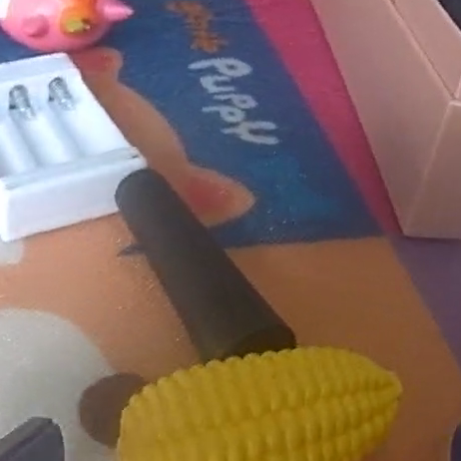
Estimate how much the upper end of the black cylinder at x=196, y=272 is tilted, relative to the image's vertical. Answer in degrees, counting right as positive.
-34
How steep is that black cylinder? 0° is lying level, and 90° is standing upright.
4°.
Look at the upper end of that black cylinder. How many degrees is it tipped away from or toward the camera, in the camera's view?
43° away.
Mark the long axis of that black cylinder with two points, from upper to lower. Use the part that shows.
x=130, y=174 and x=262, y=370
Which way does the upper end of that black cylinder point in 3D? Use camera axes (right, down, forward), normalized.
[-0.45, -0.59, 0.67]
